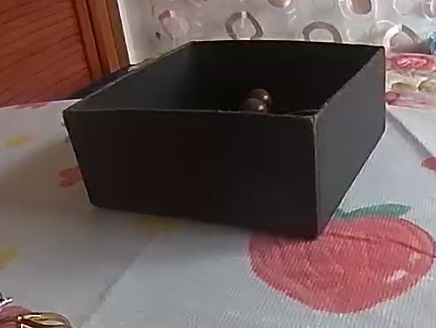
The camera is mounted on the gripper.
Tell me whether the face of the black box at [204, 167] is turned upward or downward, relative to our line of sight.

downward

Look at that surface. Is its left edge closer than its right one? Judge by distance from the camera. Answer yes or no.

no

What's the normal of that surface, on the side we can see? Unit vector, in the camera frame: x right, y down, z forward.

[-0.45, 0.44, -0.78]

